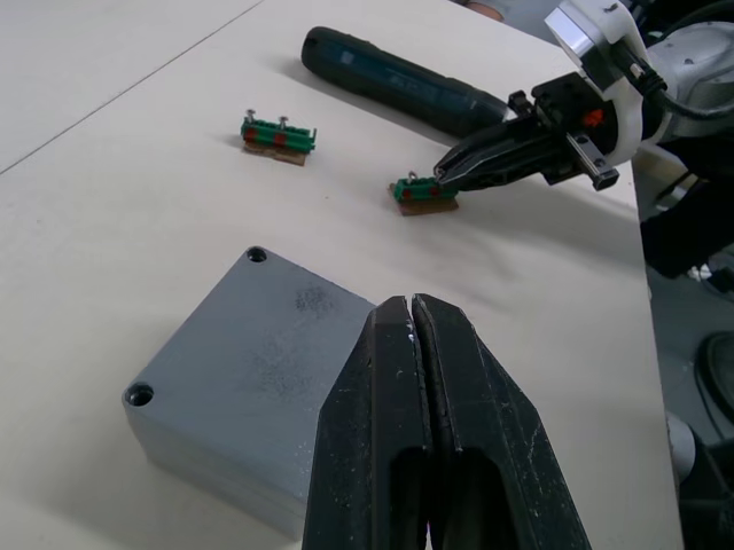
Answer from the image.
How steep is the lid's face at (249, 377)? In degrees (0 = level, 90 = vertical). 1°
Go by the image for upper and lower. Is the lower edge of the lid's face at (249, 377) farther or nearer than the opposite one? nearer
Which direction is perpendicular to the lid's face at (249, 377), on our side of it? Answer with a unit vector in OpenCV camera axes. [0.24, -0.62, -0.75]
